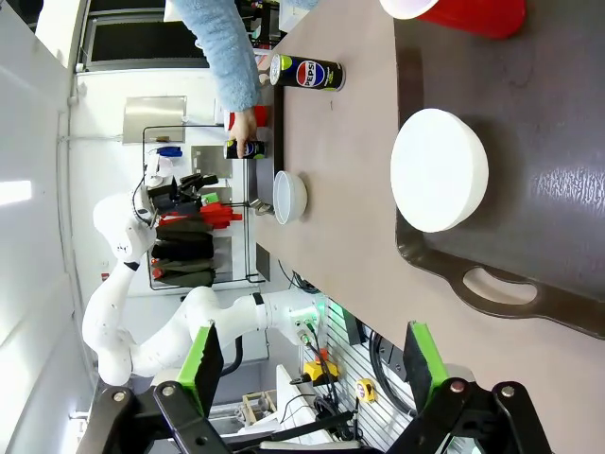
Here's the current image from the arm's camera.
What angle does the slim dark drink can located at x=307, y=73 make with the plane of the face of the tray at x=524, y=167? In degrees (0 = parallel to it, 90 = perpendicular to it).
88°
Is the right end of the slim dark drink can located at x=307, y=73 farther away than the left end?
Yep
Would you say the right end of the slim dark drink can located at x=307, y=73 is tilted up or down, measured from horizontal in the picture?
Down
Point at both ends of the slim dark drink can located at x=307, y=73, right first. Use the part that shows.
x=344, y=79 and x=270, y=68
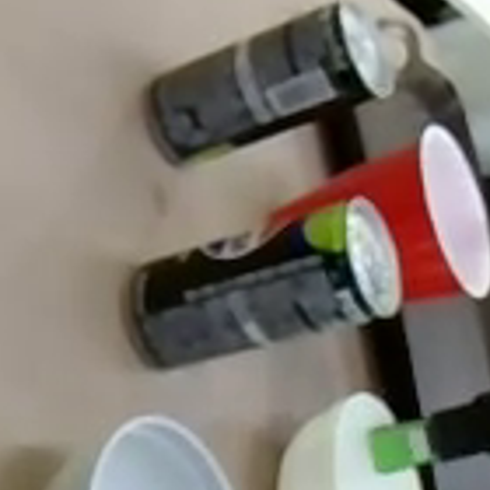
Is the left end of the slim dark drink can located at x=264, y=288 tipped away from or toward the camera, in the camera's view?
Away
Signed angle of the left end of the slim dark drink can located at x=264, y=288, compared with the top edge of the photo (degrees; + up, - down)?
-16
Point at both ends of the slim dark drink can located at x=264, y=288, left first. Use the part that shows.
x=132, y=327 and x=395, y=251
